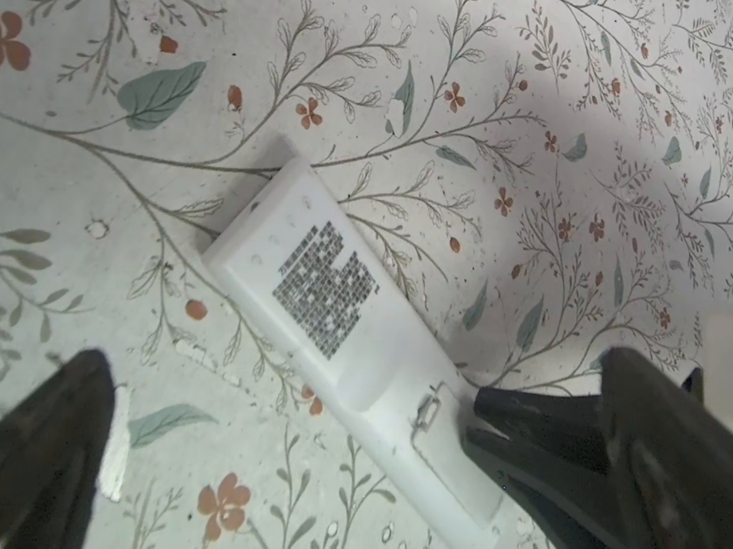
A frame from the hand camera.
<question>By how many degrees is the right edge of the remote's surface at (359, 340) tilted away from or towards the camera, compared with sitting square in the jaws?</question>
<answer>35° away</answer>
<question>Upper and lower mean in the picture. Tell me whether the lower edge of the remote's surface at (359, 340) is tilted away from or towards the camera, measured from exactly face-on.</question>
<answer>away</answer>
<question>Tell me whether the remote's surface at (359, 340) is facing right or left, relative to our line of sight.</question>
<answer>right</answer>
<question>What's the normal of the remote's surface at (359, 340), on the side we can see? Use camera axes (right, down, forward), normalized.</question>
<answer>x=0.59, y=0.15, z=-0.80</answer>
